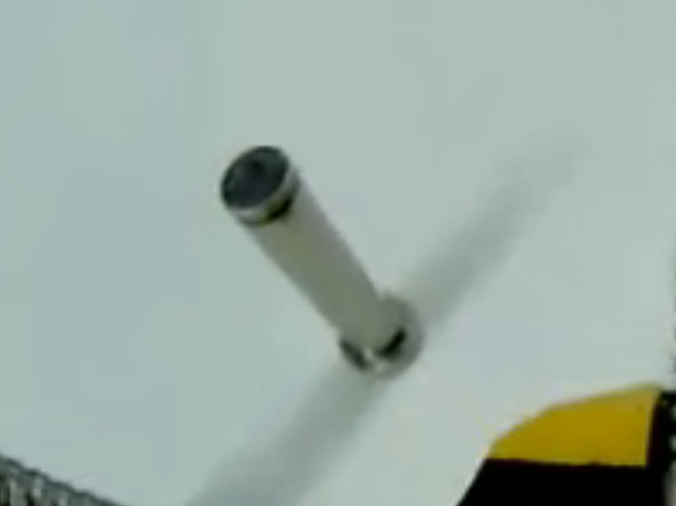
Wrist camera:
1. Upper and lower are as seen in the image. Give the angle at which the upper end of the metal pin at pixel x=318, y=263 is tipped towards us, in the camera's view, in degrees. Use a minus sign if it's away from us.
57
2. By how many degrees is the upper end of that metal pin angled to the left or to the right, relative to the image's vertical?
39 deg to the left.
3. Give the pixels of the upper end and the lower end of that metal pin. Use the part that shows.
x=238, y=156 and x=405, y=364
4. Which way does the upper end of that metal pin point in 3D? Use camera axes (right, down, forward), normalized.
(-0.35, -0.46, -0.82)
